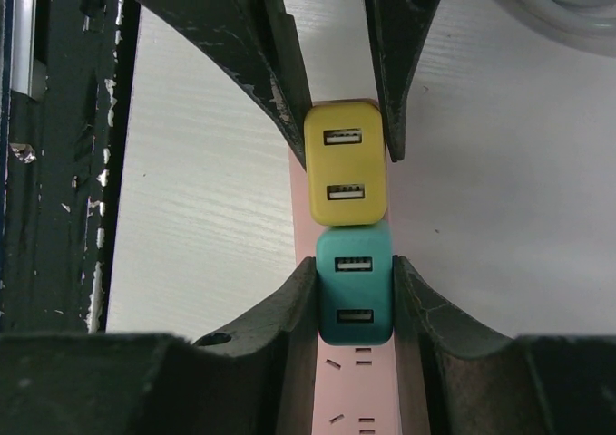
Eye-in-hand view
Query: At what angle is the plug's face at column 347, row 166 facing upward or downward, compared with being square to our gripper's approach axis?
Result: 43° up
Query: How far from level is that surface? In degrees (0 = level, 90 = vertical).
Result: 3°
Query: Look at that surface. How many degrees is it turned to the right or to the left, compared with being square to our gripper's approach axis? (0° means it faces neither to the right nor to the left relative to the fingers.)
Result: 4° left
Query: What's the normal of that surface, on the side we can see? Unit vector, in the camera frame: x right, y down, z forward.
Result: (-0.18, 0.13, -0.97)
